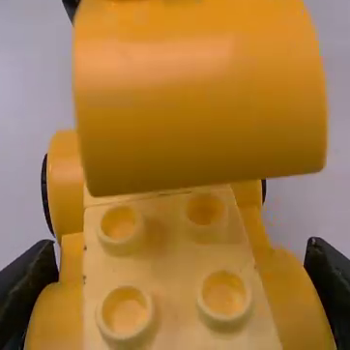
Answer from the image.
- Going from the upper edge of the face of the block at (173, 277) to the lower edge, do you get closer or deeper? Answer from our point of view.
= closer
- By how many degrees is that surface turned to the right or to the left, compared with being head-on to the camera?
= 2° left
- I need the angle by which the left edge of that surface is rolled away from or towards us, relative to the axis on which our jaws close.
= 0°
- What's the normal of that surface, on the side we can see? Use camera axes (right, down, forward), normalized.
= [-0.02, -0.55, -0.84]
